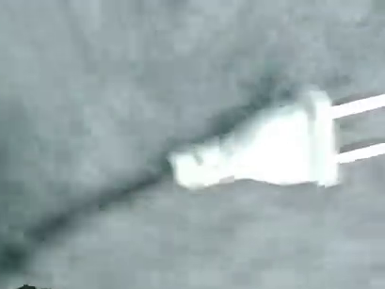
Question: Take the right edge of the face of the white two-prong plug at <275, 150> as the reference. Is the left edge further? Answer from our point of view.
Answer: No.

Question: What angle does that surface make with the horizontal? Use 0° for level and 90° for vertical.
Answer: 0 degrees.

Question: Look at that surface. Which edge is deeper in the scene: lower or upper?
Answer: Lower.

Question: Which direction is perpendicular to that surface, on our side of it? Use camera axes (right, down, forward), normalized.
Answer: [0.13, 0.22, -0.97]

